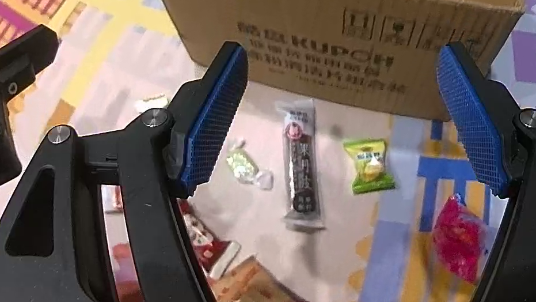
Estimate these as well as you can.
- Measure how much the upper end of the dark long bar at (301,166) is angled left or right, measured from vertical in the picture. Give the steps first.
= Ends: upper (298,102); lower (305,230)
Result: 3 degrees left
